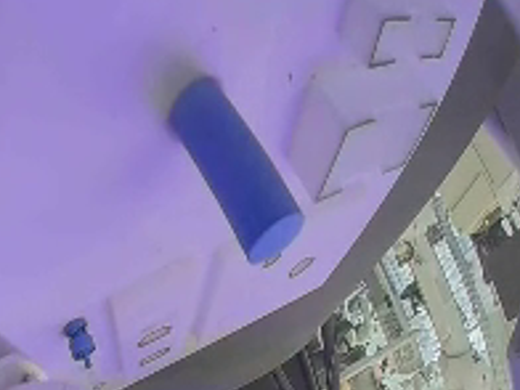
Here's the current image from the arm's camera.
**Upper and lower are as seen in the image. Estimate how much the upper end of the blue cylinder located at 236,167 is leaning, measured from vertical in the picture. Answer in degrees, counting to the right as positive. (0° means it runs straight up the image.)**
-31

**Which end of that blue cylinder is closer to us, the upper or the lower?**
lower

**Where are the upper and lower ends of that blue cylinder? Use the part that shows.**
183,89 and 282,251

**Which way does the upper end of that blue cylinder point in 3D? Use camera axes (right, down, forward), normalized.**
(-0.54, -0.76, 0.36)

